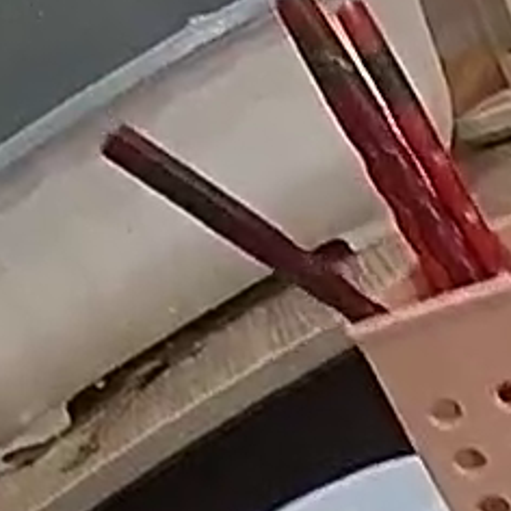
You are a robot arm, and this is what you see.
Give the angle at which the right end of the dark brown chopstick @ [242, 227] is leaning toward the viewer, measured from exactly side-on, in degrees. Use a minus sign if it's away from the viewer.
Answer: -7
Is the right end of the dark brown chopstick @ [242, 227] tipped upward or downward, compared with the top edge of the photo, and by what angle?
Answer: 34° down
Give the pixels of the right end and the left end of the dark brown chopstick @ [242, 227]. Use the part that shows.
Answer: [379, 320] and [105, 136]
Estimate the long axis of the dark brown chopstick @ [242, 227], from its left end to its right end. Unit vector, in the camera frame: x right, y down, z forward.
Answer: x=0.81, y=0.57, z=0.14
